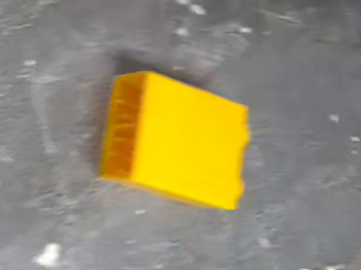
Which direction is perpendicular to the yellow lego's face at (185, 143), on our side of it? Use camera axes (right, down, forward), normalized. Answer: [0.71, 0.00, -0.71]
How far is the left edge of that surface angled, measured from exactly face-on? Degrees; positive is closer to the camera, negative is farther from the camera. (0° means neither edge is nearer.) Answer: 45
